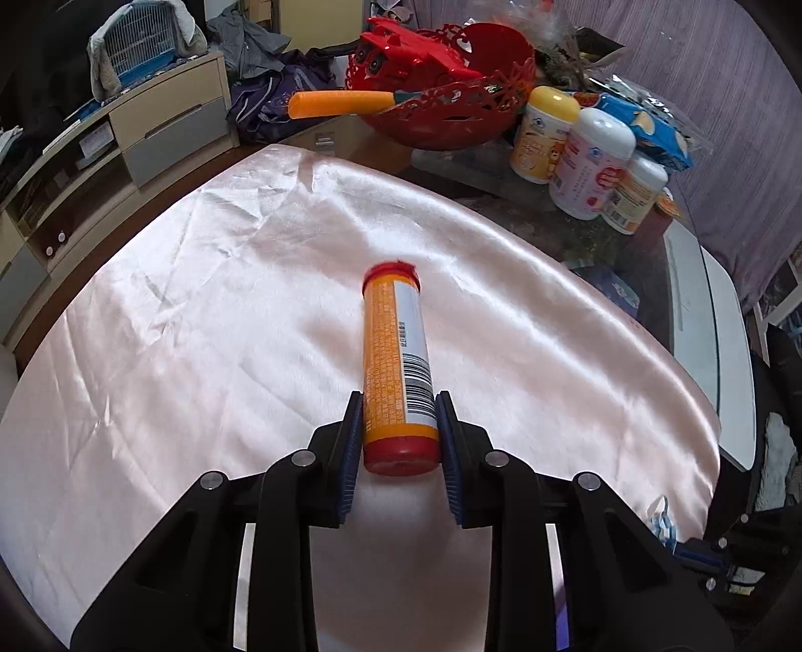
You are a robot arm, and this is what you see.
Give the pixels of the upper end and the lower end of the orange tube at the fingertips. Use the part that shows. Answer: (389, 261) and (402, 475)
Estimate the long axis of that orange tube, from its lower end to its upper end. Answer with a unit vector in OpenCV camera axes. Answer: [-0.06, -0.75, 0.66]
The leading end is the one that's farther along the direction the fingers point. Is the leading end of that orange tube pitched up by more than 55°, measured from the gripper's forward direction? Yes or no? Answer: No
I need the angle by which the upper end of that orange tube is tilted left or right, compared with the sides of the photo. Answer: 3° left
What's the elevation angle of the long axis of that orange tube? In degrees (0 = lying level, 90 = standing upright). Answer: 11°
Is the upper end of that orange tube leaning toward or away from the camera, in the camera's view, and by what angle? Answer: 38° away
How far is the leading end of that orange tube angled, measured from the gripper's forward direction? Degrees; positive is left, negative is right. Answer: 4
